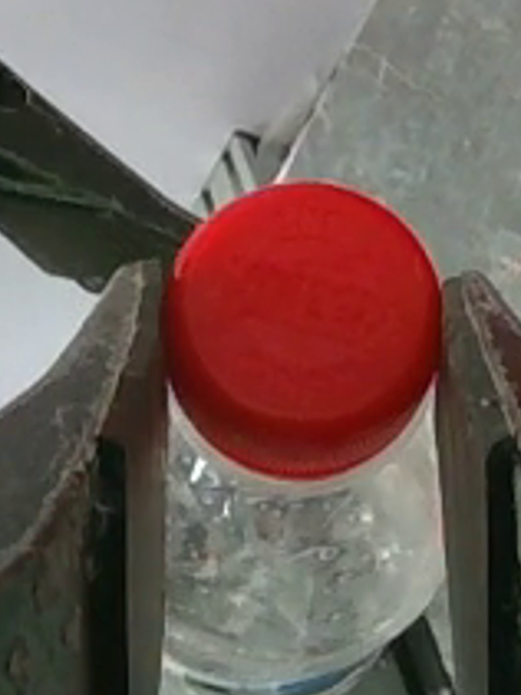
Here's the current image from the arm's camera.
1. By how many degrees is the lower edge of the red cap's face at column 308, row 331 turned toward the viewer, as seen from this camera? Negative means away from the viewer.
14
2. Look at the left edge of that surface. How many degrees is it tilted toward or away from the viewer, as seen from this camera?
0°
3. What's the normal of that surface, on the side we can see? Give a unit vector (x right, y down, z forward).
[-0.03, -0.22, -0.97]
